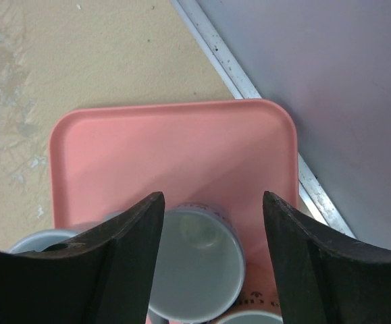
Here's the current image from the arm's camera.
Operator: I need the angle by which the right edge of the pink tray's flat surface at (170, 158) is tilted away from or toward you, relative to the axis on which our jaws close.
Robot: toward me by 4 degrees
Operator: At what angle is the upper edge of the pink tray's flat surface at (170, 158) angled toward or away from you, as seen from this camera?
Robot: toward me by 1 degree
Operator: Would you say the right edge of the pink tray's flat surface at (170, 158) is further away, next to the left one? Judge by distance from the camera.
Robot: no
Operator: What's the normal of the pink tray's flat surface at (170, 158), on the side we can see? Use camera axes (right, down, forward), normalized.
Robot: x=-0.15, y=0.03, z=-0.99
